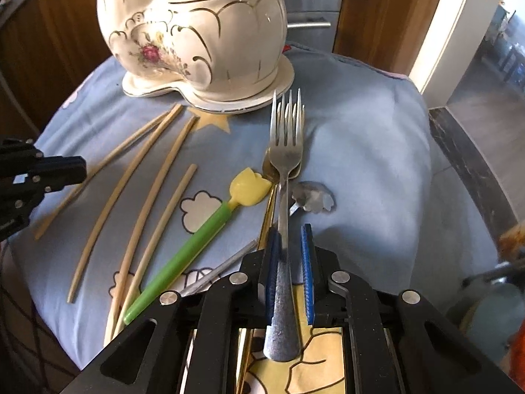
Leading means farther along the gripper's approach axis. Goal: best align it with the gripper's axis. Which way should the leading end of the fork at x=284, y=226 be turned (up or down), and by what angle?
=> Turn it 47° down.
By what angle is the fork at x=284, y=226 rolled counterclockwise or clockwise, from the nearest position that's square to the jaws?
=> 0°.
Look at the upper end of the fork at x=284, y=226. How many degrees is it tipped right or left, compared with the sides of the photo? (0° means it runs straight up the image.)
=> 1° right.
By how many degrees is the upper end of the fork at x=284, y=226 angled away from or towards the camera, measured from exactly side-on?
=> 24° away.
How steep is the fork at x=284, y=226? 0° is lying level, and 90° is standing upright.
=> 1°.
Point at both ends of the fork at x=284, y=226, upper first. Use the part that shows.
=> x=286, y=88 and x=284, y=361
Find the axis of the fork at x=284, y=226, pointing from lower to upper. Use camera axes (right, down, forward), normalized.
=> x=0.05, y=-0.92, z=0.40
